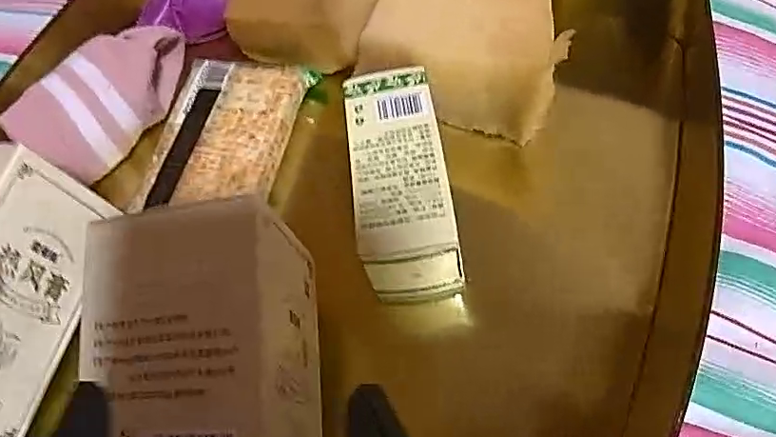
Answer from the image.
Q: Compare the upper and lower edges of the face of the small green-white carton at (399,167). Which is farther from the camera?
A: the upper edge
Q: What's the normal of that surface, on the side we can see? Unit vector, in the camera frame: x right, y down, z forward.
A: [-0.15, -0.47, -0.87]
